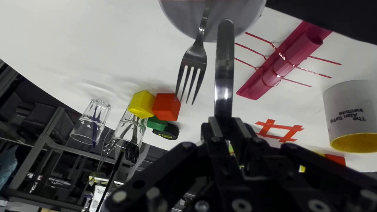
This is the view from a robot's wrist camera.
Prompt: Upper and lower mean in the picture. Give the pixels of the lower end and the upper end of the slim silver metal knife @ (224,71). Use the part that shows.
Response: (222,119) and (226,19)

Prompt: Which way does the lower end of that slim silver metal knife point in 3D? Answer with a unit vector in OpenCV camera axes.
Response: [-0.02, 1.00, 0.07]

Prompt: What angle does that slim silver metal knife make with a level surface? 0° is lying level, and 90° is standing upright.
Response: 54°

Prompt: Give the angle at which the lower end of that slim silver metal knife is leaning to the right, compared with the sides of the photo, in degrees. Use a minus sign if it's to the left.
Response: -2

